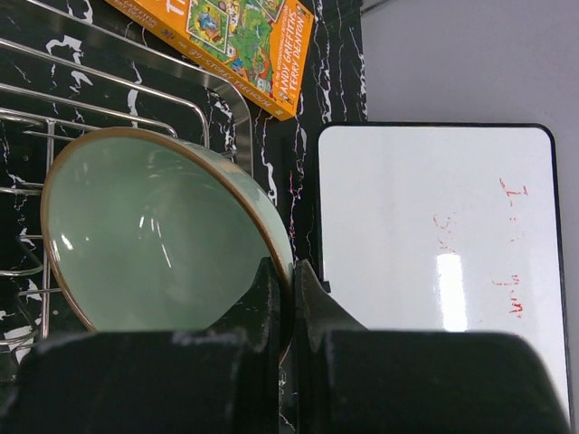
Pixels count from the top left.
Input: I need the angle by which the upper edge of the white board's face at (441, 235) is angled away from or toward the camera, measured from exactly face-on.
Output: away by 1°
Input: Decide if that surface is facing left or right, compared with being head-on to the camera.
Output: right
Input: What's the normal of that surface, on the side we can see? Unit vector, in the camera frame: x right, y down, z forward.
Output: [0.11, -0.06, -0.99]
